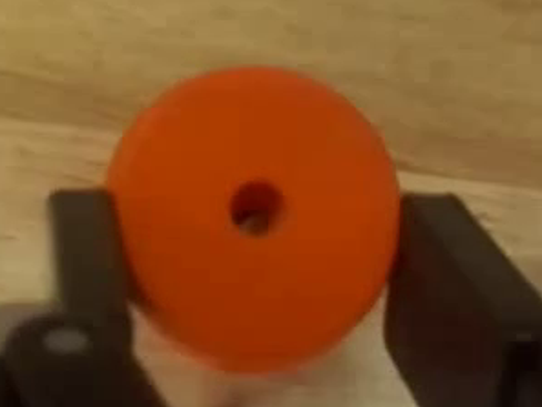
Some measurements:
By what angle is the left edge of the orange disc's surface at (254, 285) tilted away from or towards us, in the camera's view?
towards by 7 degrees
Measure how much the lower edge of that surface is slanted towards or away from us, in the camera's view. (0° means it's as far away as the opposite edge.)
towards by 2 degrees
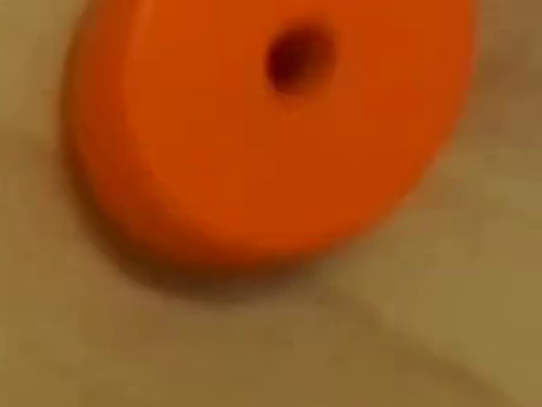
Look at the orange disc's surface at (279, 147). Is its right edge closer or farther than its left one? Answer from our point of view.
farther
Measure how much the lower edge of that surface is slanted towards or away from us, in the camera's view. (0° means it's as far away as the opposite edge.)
towards by 6 degrees
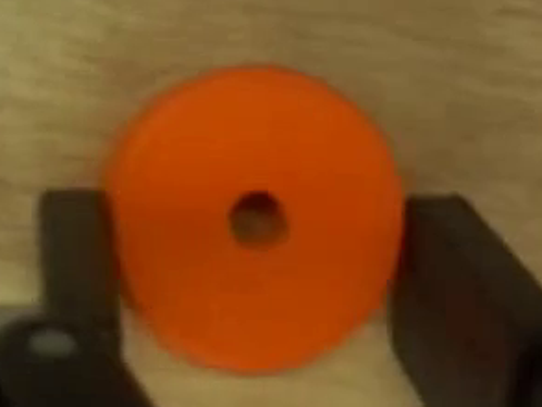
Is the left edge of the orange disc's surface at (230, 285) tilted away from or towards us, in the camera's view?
towards
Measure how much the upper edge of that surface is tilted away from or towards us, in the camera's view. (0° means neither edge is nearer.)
towards by 8 degrees
